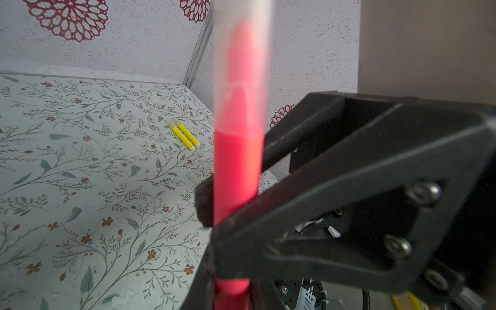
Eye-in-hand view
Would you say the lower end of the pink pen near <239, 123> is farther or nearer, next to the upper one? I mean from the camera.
Farther

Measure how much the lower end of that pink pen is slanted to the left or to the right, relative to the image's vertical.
1 degree left

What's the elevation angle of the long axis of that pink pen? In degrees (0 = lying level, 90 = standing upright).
55 degrees

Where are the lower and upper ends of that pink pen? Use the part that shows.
<237, 225> and <240, 0>

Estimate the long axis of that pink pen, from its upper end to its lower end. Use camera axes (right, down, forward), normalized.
(-0.03, 0.95, 0.31)

